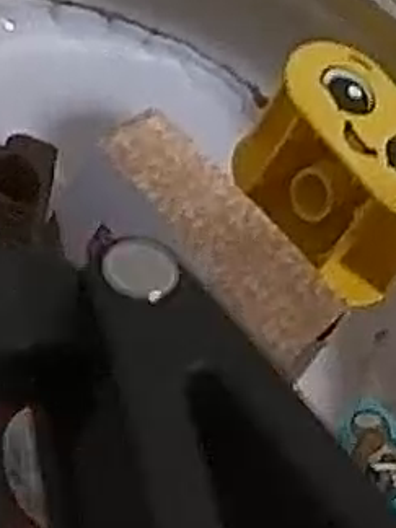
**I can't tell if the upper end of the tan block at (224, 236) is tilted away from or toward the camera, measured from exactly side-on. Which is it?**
Away

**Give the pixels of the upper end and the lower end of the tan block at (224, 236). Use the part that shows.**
(121, 121) and (322, 351)

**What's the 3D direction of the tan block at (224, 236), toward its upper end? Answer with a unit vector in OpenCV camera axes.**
(-0.65, -0.72, 0.24)

